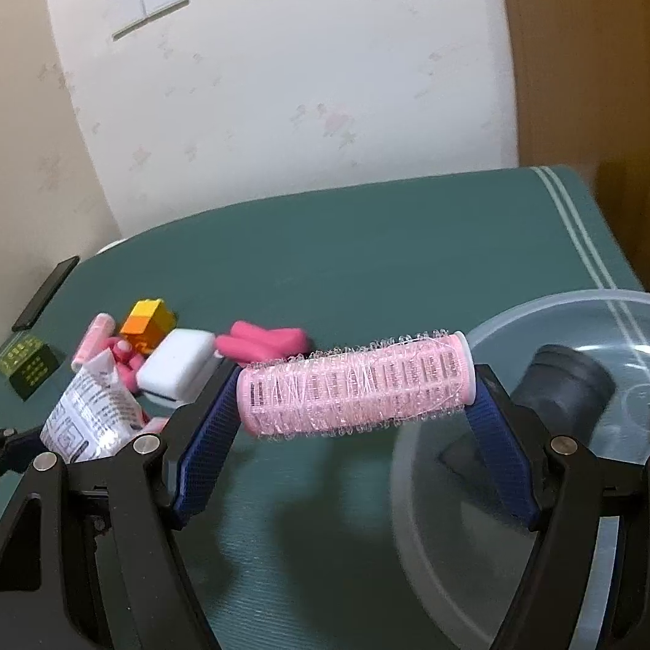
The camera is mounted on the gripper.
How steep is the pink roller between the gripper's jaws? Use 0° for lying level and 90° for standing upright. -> 2°
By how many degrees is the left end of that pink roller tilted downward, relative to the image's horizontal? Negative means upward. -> 11
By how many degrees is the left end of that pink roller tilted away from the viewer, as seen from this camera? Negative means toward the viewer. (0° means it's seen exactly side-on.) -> 6
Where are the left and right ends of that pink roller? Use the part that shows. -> (x=238, y=409) and (x=473, y=364)
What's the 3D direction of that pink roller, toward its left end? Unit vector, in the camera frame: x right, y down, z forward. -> (-0.97, 0.20, 0.14)
